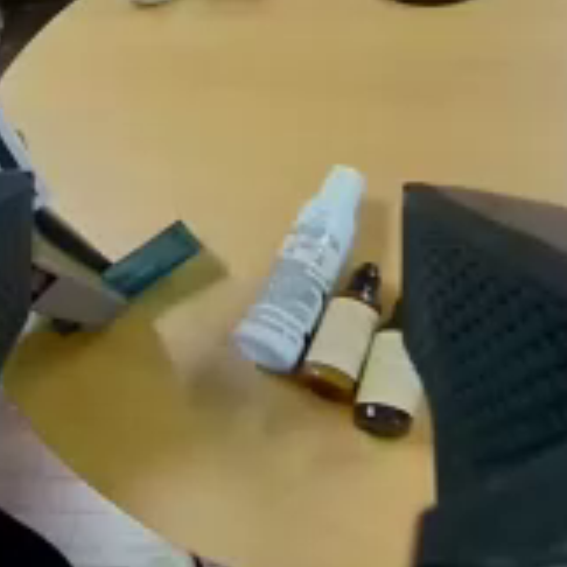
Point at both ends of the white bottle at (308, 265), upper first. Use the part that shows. (351, 168) and (258, 364)
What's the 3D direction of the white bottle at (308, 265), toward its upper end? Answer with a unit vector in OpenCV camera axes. (0.41, -0.79, 0.45)
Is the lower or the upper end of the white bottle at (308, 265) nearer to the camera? the lower end
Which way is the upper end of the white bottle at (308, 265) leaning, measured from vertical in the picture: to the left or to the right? to the right
